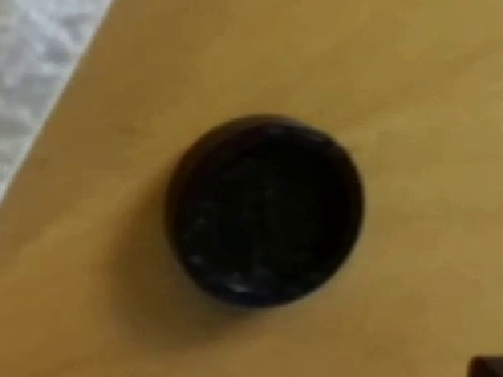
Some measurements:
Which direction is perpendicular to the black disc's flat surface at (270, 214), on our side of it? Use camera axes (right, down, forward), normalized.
x=0.31, y=0.33, z=-0.89
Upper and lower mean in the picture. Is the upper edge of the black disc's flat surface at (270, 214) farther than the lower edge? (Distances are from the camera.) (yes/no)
No
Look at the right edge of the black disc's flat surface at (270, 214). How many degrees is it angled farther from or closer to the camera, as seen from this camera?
Farther from the camera by 20 degrees
